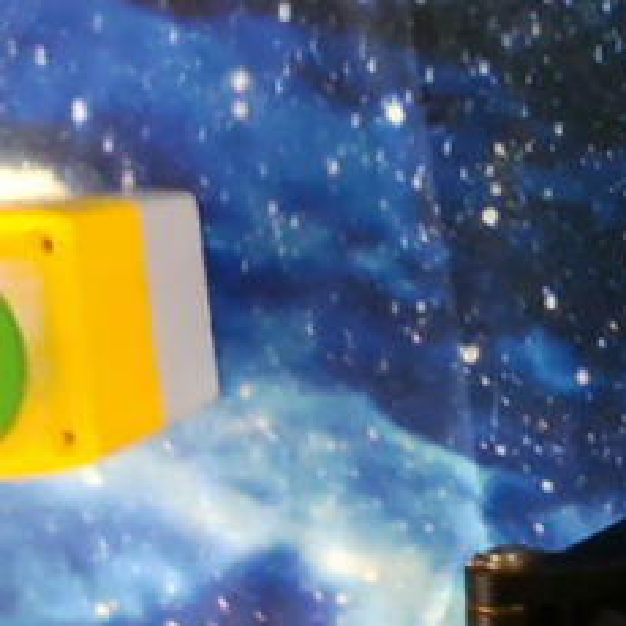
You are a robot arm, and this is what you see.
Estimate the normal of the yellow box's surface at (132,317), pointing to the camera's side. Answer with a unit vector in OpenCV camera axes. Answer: [0.89, -0.05, -0.44]
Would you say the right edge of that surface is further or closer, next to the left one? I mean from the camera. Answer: Further
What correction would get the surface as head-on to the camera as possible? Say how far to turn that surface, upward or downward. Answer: Turn it downward by 4 deg
